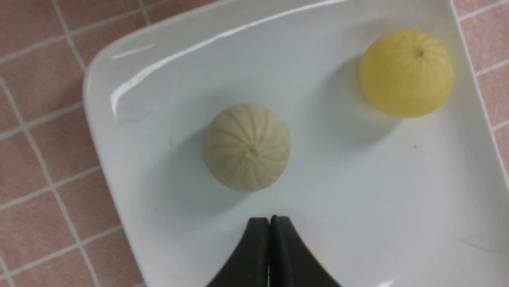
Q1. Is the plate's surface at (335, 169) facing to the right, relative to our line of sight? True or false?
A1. true

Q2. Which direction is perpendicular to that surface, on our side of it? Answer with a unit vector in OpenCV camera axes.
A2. x=0.13, y=0.03, z=-0.99

